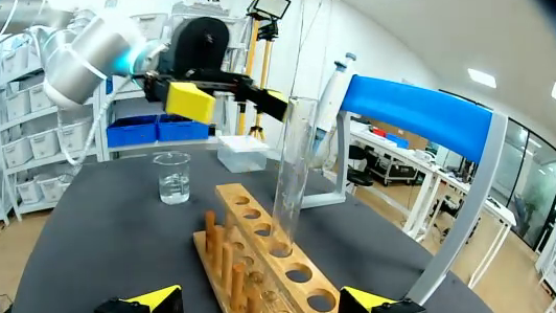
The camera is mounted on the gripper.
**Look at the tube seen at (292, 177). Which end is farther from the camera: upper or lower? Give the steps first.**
Ends: lower (277, 256); upper (304, 97)
Axis, upper to lower (right, down, forward): x=-0.13, y=0.95, z=0.27
Result: Lower

